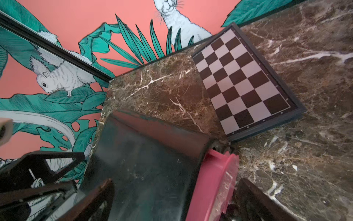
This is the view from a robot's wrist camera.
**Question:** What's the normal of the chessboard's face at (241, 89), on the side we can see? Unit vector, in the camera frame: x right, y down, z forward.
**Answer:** (-0.54, -0.31, -0.78)

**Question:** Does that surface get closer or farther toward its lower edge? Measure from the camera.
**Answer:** Closer.

